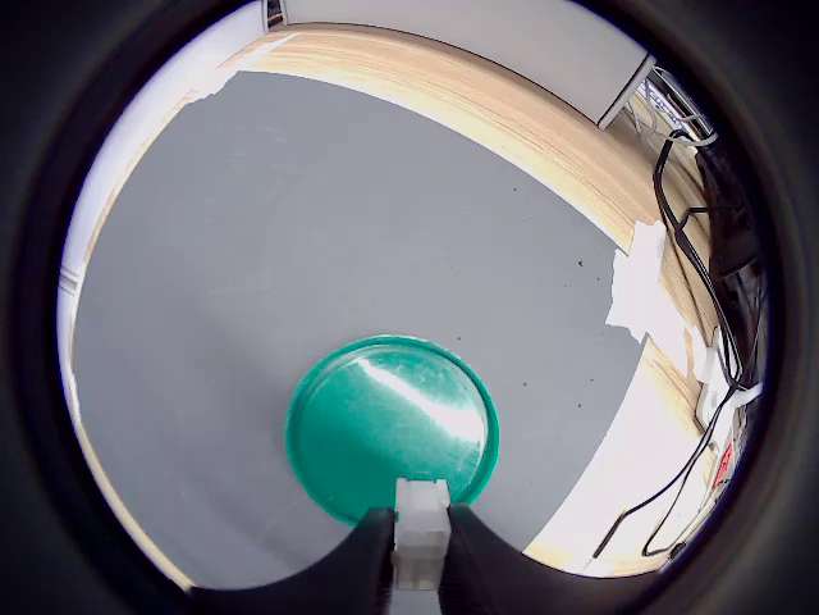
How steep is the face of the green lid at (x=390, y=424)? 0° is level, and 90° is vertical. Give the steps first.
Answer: Normal (right, down, forward): [0.04, -0.20, -0.98]
Up: [0.04, -0.20, -0.98]
Result: 0 degrees
